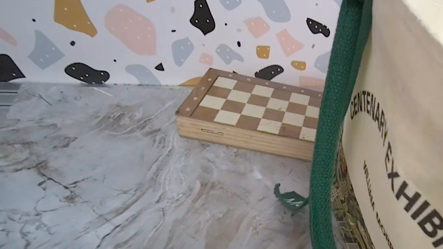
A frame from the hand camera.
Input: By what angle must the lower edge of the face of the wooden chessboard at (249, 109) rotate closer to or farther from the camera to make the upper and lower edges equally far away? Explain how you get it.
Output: Normal (right, down, forward): (-0.06, -0.83, -0.55)
Result: Turn it farther from the camera by 59°
